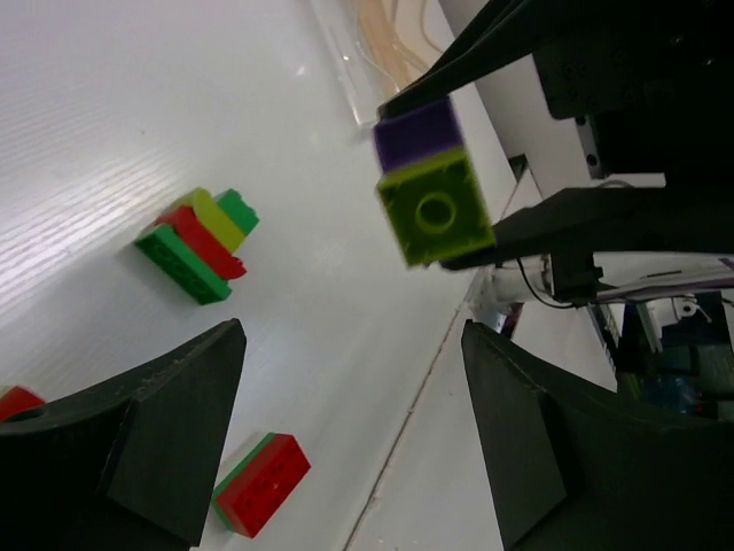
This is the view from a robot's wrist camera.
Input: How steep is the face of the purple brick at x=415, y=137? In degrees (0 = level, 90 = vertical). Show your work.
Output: Normal (right, down, forward): [-0.33, -0.26, -0.91]
Up: [0.74, -0.17, -0.65]
Result: 67°.
